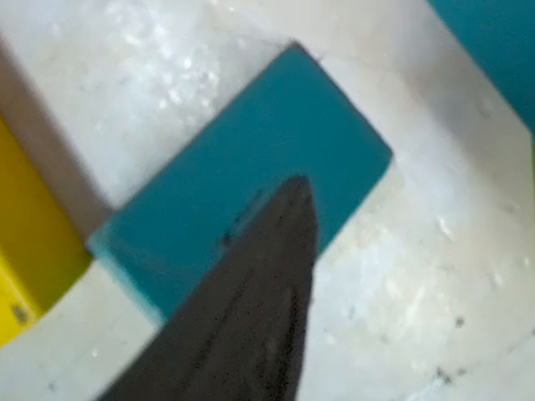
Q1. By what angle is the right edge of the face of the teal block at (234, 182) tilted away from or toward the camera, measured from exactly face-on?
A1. Away by 10 deg

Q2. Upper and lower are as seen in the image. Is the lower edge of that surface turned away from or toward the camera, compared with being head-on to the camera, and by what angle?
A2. Toward by 2 deg

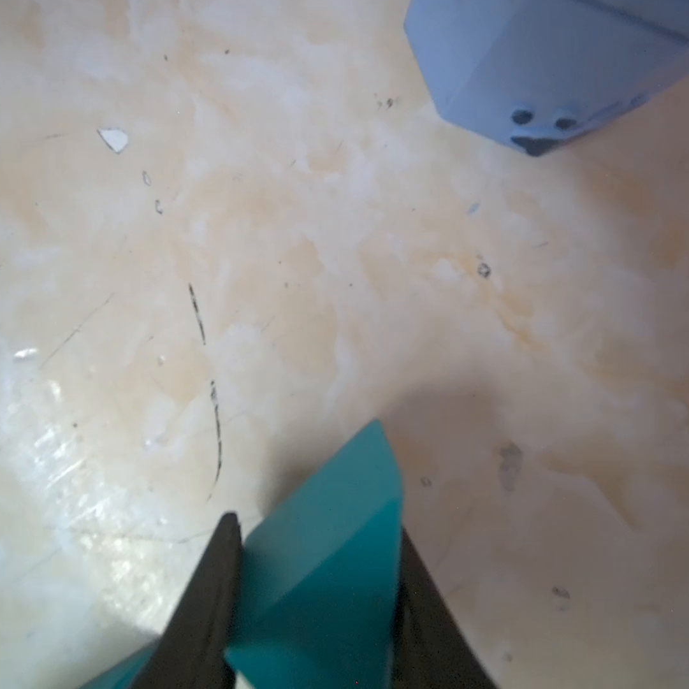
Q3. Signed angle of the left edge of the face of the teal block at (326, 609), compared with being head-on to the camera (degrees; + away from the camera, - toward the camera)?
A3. -5

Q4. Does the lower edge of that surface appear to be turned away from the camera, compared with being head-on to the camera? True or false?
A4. True

